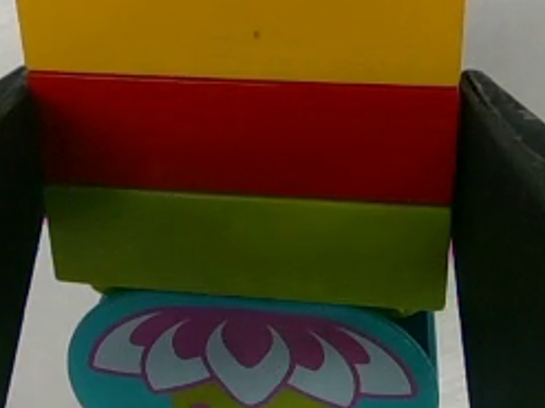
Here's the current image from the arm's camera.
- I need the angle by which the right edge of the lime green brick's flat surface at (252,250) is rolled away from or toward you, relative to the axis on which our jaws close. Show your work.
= Normal (right, down, forward): x=-0.13, y=0.57, z=-0.81
Line between the fingertips: x=1.00, y=0.00, z=0.00
Result: 7° toward
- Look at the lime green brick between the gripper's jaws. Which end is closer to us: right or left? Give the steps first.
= Ends: left (41,231); right (448,265)
Axis, right to left (right, down, forward): x=-0.99, y=-0.07, z=0.11
Result: Right
